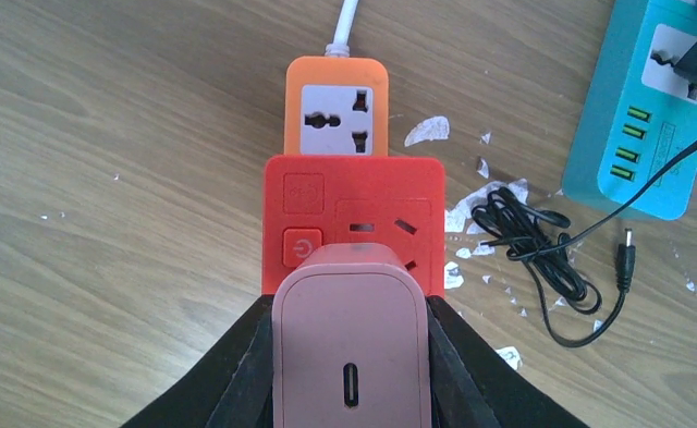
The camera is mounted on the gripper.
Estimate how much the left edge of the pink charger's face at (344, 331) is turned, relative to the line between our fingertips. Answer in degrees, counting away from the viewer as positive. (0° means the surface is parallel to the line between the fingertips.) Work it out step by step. Normal (right, down, forward): [-0.03, -0.06, -1.00]
Line between the fingertips: [1.00, -0.01, -0.01]
Result: 1
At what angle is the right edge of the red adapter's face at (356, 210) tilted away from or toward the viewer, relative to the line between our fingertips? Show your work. Normal (right, down, forward): [0.06, 0.04, -1.00]
Line between the fingertips: [1.00, -0.01, -0.01]
Result: Away by 4 degrees.
